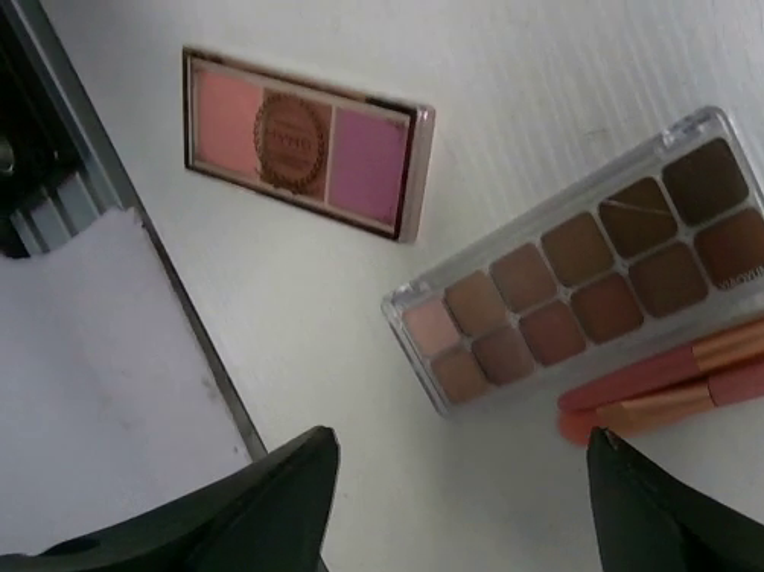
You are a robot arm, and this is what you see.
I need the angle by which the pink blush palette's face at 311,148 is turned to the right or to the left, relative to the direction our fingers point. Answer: 27° to the left
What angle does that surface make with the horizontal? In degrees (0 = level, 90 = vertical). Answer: 1°
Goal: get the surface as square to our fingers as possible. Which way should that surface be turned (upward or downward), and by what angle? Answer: turn it 29° downward
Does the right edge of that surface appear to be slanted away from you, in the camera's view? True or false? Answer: false
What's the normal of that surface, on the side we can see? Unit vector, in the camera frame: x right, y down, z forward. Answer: x=-0.56, y=0.22, z=-0.80
